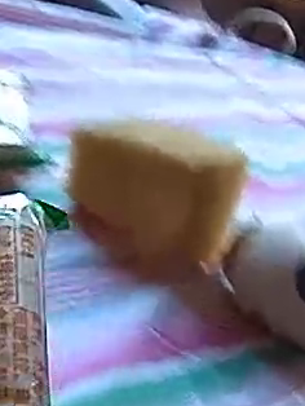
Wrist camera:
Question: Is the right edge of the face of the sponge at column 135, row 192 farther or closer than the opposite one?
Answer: Closer.

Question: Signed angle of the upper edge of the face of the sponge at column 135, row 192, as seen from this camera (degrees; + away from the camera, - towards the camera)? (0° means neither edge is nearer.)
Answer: -6

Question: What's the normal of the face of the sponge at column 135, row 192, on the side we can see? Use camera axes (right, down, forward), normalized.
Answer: [-0.57, 0.09, -0.82]

